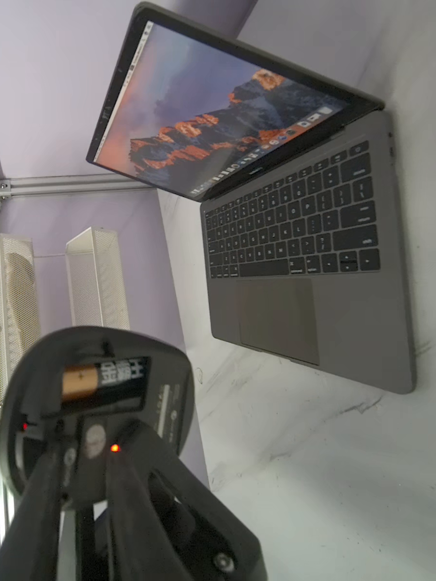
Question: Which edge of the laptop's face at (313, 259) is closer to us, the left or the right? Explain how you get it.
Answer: Normal (right, down, forward): x=-0.87, y=0.11, z=-0.48
Result: Right.

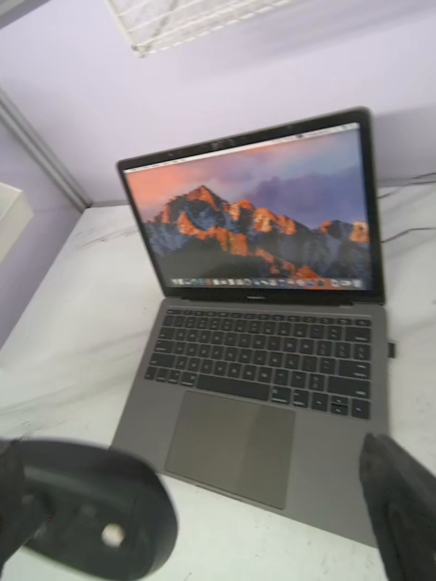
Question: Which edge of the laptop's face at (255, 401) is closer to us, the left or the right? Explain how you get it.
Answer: Normal (right, down, forward): x=-0.38, y=-0.52, z=-0.77
Result: Right.

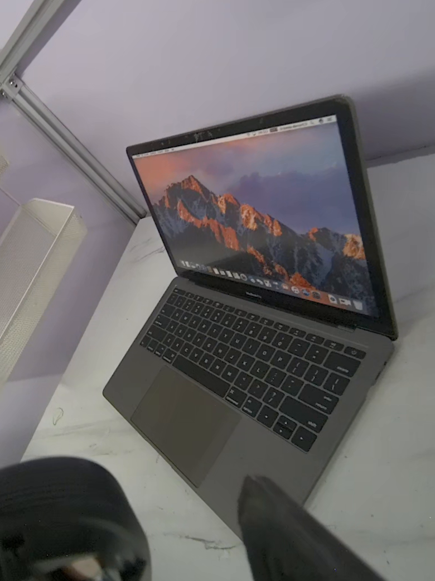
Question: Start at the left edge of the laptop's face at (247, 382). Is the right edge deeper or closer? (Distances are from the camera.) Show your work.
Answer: Normal (right, down, forward): x=-0.54, y=-0.53, z=-0.65
Result: Closer.

